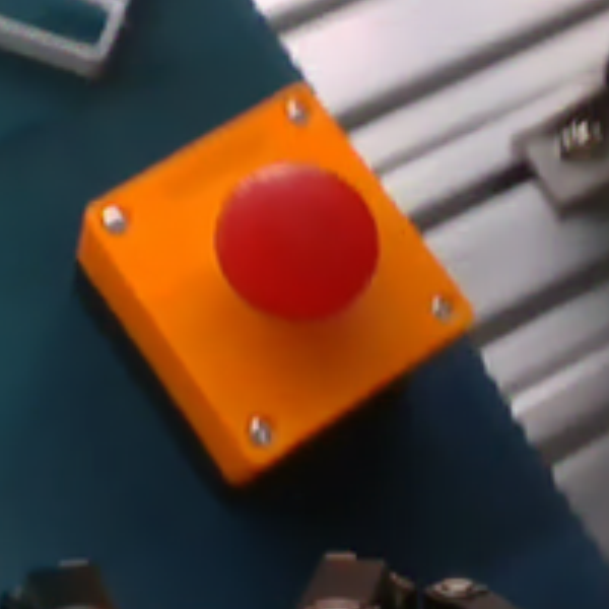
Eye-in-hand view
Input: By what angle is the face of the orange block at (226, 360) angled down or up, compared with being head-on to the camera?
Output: Up by 14°
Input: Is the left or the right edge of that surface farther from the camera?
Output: Right
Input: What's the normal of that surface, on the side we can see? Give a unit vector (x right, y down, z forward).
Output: [0.20, -0.27, -0.94]
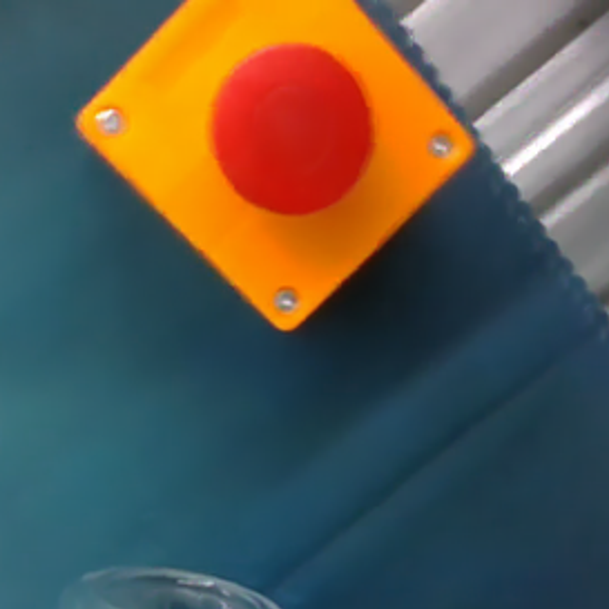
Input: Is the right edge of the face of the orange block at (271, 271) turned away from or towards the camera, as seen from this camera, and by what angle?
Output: Away by 8°
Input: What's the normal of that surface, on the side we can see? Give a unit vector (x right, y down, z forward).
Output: [0.17, 0.12, -0.98]
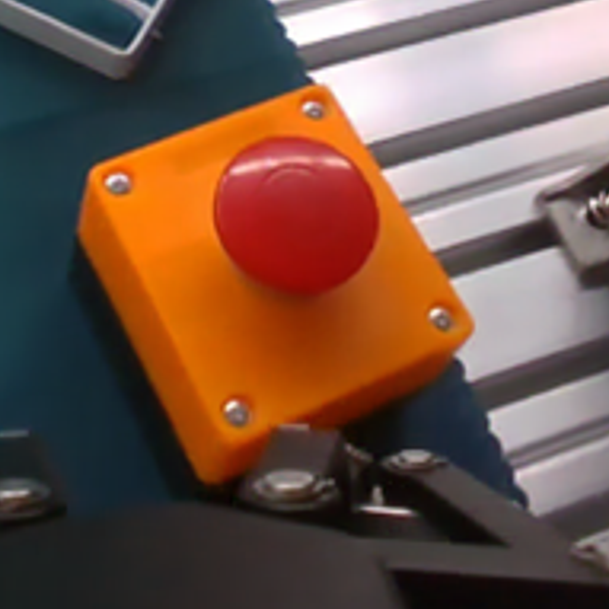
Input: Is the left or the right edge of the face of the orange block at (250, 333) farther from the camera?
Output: Right
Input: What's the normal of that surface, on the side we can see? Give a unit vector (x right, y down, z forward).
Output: [0.21, -0.38, -0.90]
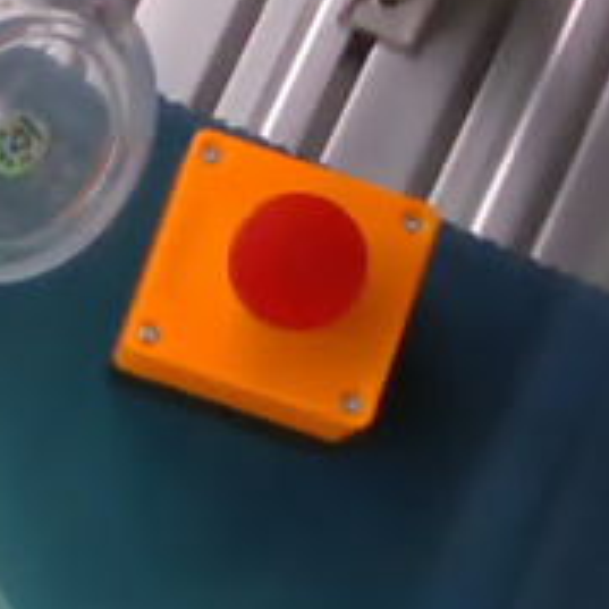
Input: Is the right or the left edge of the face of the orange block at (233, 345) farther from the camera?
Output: Right
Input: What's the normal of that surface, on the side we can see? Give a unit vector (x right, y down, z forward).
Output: [0.19, -0.19, -0.96]
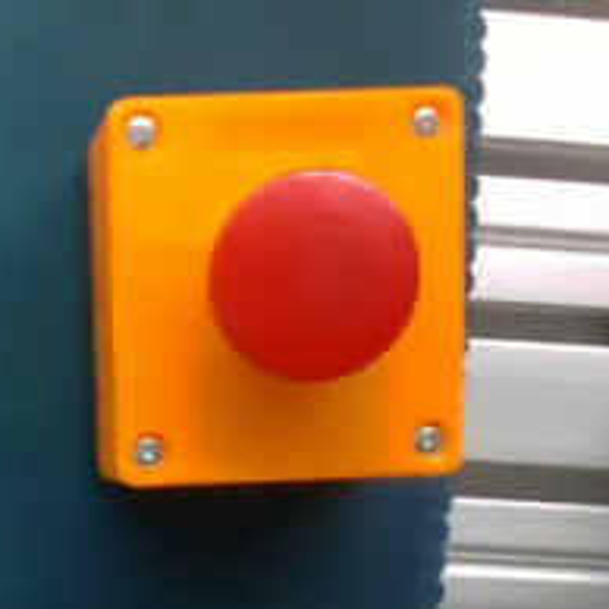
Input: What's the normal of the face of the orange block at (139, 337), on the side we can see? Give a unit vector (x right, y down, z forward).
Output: [0.25, -0.10, -0.96]
